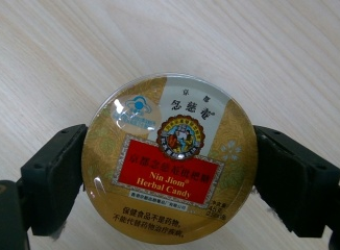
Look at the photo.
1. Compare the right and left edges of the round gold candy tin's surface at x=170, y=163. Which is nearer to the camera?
the left edge
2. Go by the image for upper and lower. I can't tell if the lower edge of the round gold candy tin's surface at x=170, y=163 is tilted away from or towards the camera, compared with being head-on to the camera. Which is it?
away from the camera
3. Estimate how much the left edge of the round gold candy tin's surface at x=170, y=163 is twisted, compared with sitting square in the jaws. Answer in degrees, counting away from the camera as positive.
-4
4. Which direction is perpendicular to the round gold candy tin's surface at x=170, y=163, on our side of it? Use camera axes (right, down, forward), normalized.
x=0.17, y=0.15, z=-0.97
